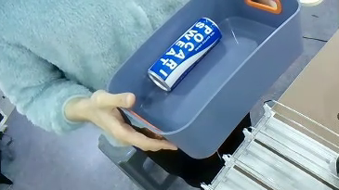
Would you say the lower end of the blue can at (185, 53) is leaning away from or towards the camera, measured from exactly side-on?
Towards
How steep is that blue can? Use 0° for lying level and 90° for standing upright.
1°
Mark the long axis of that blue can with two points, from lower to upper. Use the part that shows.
(157, 85) and (215, 23)
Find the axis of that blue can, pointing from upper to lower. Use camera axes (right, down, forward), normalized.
(-0.63, 0.76, -0.17)
